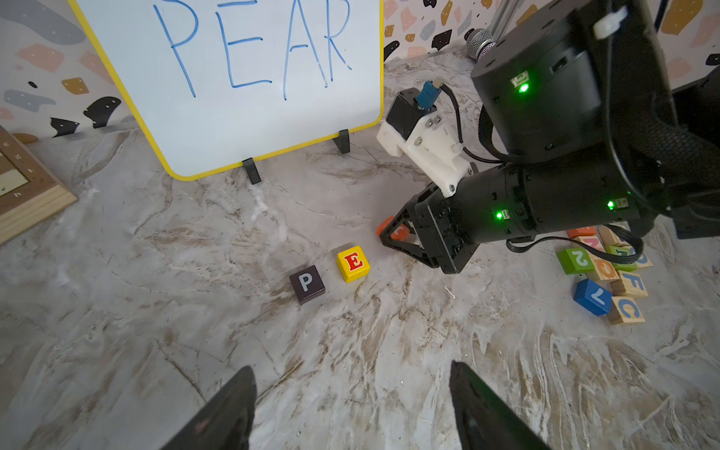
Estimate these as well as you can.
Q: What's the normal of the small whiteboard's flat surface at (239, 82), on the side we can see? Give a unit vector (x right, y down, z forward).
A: x=0.50, y=0.52, z=-0.70
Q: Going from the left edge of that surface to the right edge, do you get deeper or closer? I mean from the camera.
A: deeper
